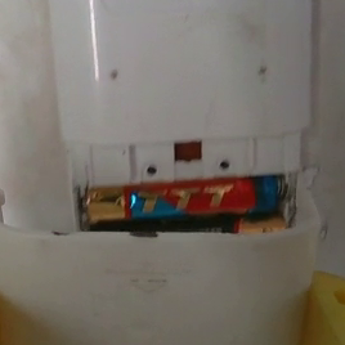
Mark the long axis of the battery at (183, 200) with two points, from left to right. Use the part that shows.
(82, 205) and (286, 194)
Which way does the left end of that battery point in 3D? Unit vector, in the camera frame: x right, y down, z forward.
[-0.99, 0.05, -0.10]
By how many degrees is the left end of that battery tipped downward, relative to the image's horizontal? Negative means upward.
3
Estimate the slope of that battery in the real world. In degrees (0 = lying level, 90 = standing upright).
0 deg
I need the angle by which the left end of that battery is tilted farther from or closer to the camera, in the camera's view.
closer by 7 deg
